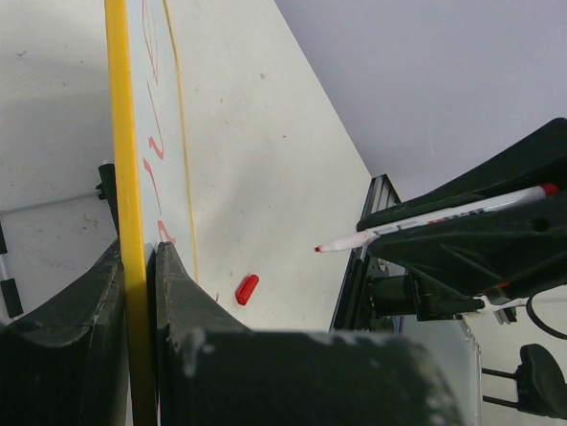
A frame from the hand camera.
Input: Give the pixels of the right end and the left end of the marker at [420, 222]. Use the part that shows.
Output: [557, 186] and [314, 249]
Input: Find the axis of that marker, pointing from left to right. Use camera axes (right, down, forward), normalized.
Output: (0.96, -0.28, 0.07)
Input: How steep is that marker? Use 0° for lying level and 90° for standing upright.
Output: 56 degrees
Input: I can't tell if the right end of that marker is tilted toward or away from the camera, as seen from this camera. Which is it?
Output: away from the camera
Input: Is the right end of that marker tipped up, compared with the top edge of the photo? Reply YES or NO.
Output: YES
